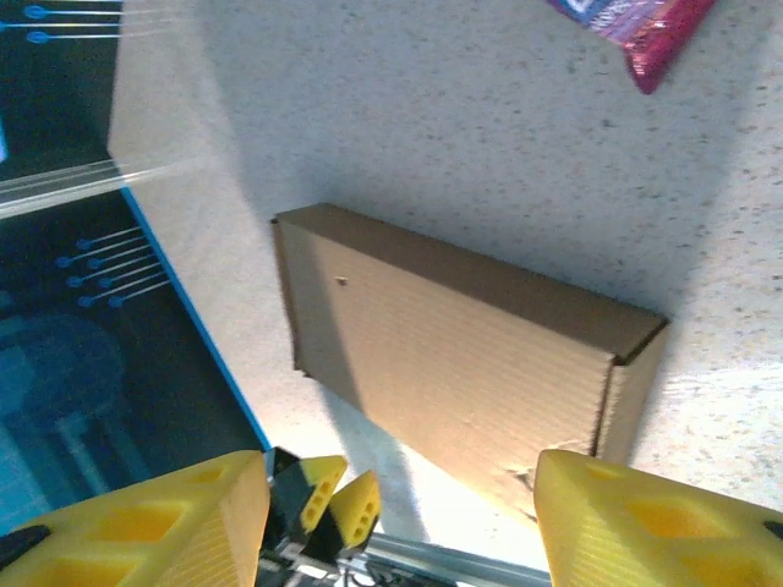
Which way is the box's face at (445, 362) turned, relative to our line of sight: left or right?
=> Left
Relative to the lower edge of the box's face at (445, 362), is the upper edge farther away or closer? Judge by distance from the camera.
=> Closer
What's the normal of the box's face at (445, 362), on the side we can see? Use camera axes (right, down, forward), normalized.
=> [-0.70, 0.38, -0.60]
